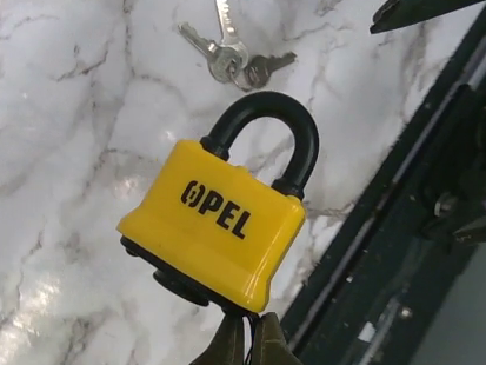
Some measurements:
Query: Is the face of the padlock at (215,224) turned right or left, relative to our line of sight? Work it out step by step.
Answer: Normal (right, down, forward): [-0.11, -0.31, -0.94]
Result: left
